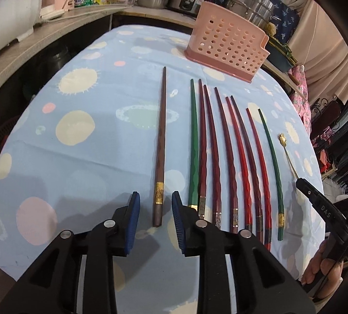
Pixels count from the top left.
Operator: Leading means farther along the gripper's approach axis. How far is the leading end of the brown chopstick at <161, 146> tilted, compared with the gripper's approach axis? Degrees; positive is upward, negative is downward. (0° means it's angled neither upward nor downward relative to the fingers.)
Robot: 48
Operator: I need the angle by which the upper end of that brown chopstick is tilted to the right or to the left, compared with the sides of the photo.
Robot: right by 3°
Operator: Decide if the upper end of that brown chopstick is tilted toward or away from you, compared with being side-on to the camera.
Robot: away
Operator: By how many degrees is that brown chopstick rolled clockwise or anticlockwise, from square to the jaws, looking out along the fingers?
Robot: clockwise by 5°
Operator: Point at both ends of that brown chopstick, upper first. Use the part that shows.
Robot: <164, 66> and <156, 226>
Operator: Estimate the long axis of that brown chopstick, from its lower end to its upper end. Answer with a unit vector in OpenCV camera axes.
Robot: [0.01, -0.89, 0.45]
